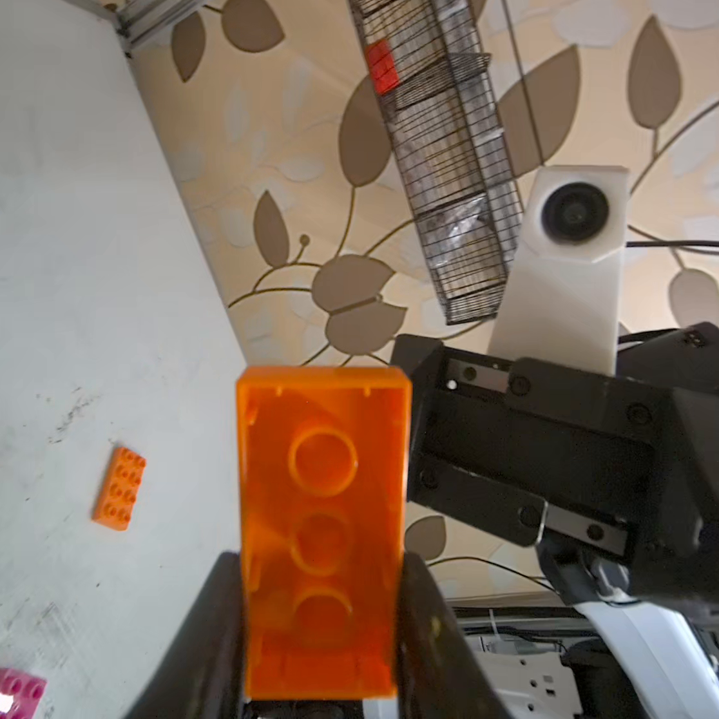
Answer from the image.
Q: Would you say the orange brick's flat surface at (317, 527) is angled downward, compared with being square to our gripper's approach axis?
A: No.
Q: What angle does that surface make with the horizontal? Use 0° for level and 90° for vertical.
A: 69°.
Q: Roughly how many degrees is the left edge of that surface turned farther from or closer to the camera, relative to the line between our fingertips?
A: 1° closer.
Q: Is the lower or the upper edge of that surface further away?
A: Lower.
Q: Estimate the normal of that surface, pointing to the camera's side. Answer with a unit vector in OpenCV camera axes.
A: [0.11, 0.19, -0.97]
